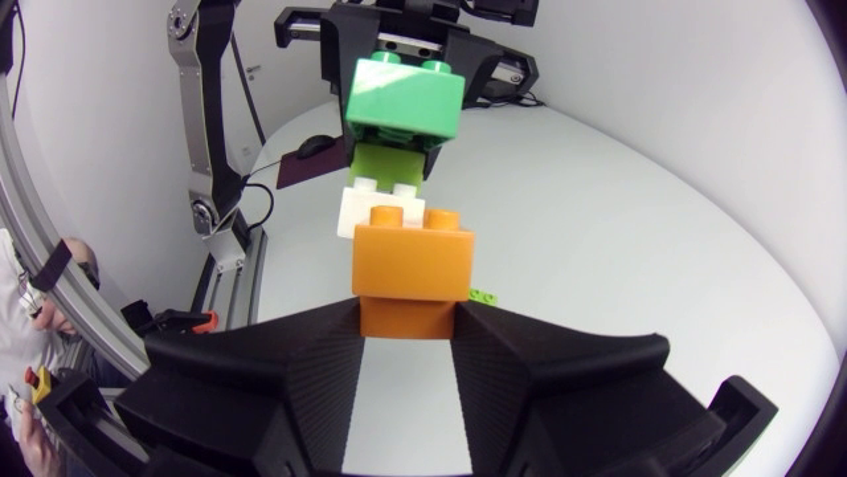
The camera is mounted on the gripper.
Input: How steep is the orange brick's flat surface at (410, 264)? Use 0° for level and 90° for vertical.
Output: 57 degrees
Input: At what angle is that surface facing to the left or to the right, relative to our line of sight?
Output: right by 3 degrees
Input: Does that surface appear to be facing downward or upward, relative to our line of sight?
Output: down
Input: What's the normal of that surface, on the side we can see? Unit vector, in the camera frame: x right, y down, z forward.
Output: x=0.10, y=0.10, z=-0.99
